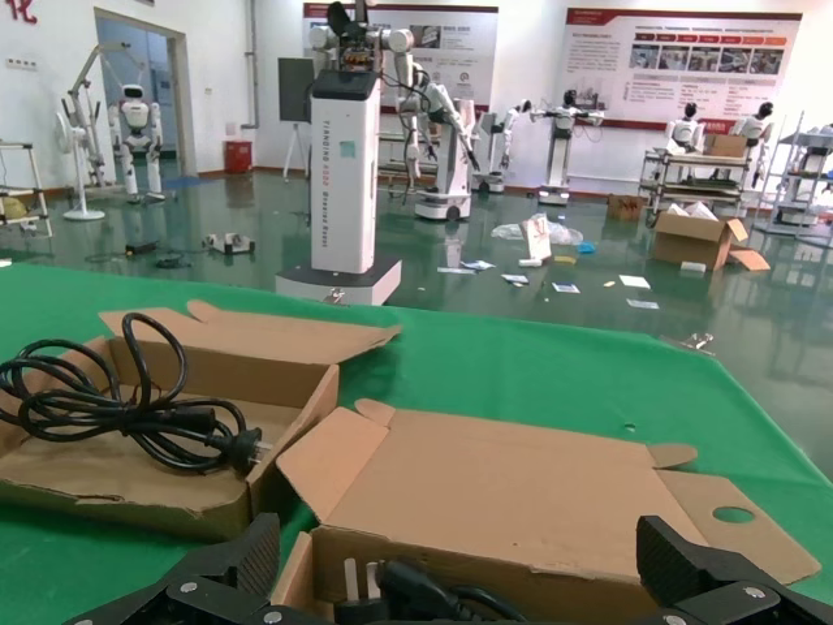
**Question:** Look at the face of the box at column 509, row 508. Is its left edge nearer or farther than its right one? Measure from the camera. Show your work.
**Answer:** Normal (right, down, forward): x=0.12, y=-0.98, z=-0.15
Result: Nearer.

